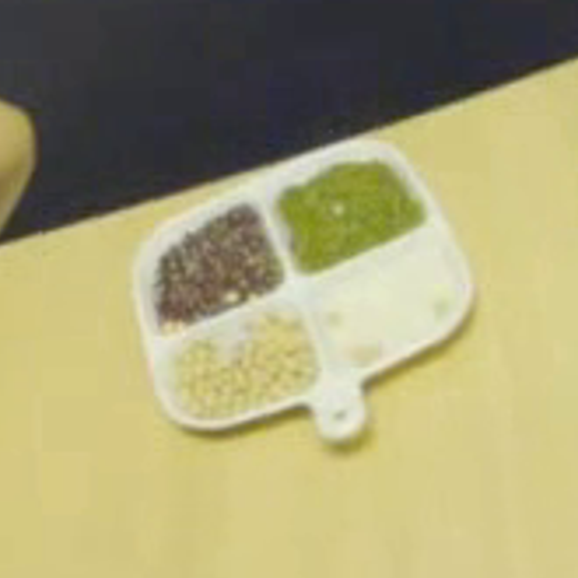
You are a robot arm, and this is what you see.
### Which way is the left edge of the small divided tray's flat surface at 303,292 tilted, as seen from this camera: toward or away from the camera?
Away.

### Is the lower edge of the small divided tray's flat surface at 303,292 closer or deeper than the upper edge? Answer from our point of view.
Closer.

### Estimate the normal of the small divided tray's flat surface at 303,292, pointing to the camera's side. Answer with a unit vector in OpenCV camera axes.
x=-0.29, y=-0.61, z=-0.74

